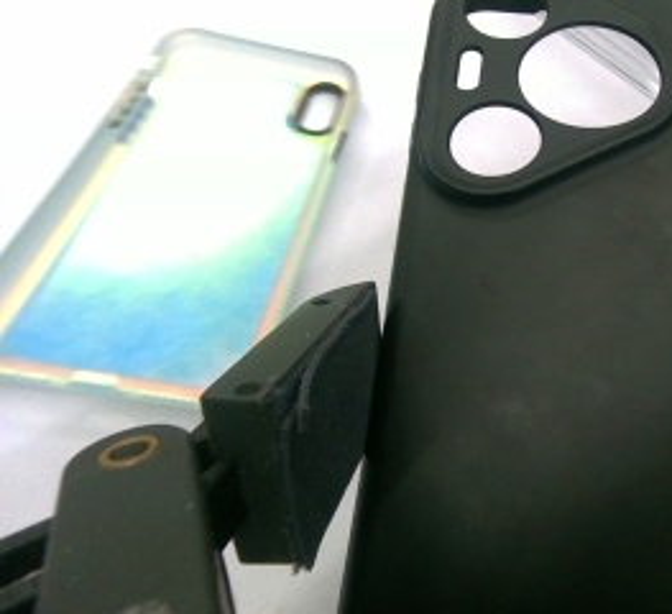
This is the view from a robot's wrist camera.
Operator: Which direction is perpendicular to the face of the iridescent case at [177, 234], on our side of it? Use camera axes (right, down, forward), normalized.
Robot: [-0.07, -0.51, -0.86]
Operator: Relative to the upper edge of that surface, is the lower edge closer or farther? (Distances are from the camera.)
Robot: Closer.
